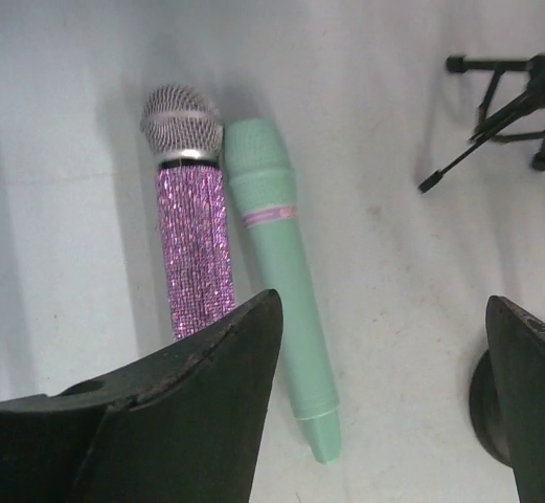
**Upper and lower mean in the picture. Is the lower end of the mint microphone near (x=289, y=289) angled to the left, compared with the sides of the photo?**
No.

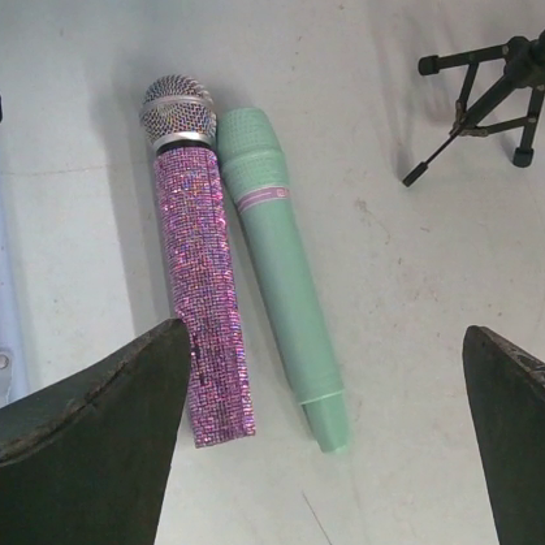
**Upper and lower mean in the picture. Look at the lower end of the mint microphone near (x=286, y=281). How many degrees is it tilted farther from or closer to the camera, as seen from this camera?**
8° closer.

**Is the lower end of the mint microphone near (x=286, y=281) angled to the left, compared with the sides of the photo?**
No.

